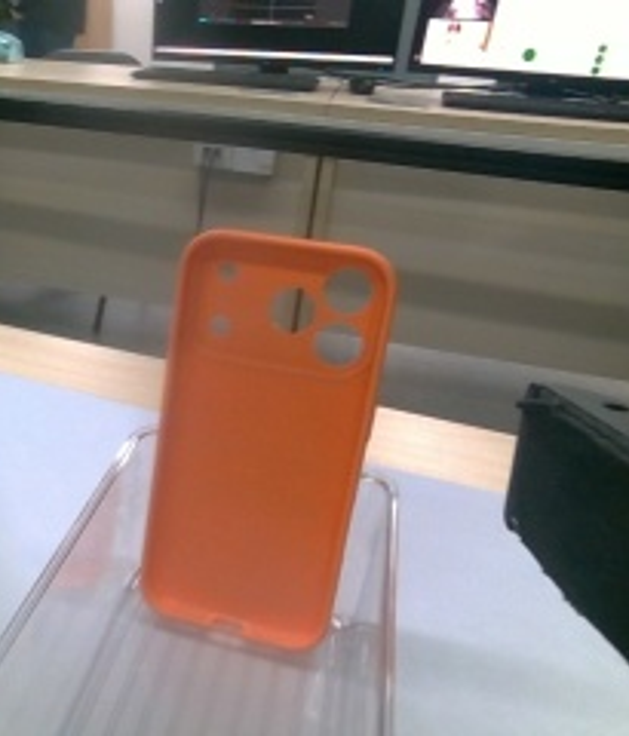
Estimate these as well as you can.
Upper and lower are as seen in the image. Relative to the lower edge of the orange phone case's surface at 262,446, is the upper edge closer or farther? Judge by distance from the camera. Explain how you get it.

Normal (right, down, forward): (-0.04, 0.18, -0.98)
Result: closer

